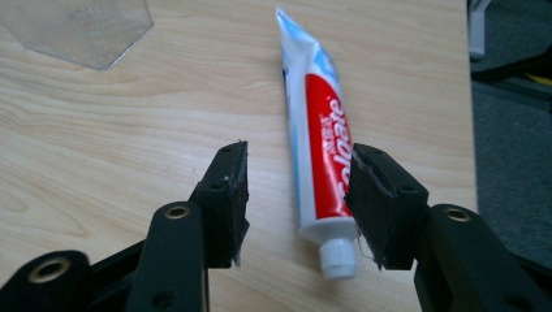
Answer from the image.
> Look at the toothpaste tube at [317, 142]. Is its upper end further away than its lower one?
yes
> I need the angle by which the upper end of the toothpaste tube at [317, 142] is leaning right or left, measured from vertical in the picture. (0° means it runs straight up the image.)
9° left
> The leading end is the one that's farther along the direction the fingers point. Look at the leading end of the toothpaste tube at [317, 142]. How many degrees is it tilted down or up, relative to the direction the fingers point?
40° up
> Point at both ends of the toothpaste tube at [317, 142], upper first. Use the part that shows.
[294, 4] and [339, 278]
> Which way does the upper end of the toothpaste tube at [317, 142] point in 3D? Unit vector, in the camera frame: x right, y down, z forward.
(-0.06, -0.84, 0.53)
